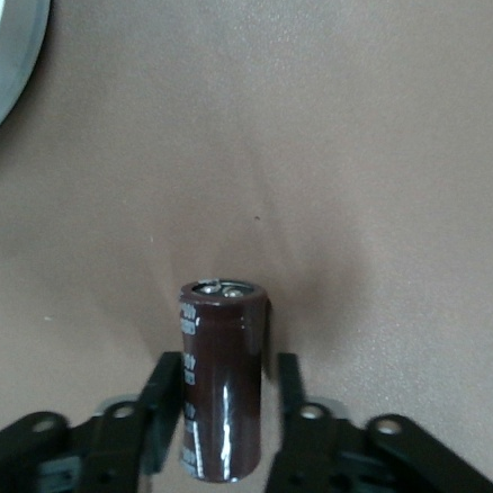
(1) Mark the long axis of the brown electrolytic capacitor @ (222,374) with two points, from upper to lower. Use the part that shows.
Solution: (222,279) and (222,481)
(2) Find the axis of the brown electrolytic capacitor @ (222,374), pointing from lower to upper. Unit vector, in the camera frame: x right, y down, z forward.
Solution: [0.01, -0.99, -0.16]
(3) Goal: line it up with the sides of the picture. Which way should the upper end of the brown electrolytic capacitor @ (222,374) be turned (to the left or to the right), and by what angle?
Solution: 0 degrees
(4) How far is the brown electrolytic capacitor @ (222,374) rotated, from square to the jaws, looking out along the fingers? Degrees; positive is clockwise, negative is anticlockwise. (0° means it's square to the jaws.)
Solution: 2
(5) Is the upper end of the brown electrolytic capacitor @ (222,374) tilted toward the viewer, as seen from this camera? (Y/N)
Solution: Y
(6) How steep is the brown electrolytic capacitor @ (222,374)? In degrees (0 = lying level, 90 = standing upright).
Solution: 0 degrees
